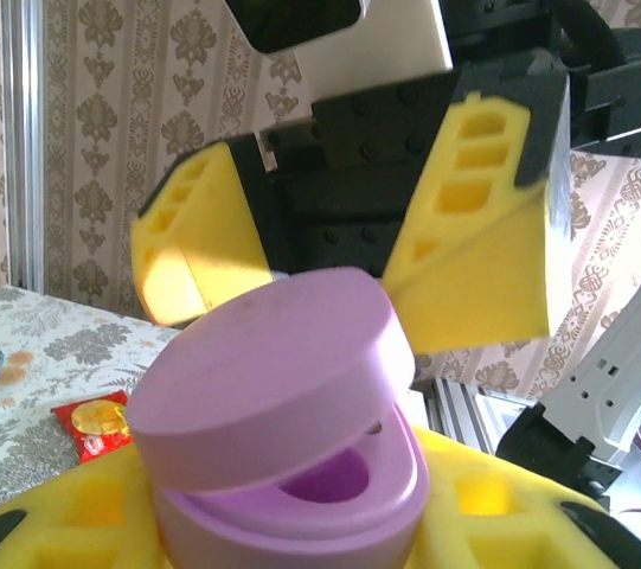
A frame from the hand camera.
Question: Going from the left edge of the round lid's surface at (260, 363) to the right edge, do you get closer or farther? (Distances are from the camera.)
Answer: closer

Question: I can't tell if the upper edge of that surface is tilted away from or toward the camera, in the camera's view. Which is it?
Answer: away

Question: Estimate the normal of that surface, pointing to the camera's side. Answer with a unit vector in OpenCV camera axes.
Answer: [-0.31, -0.89, -0.34]

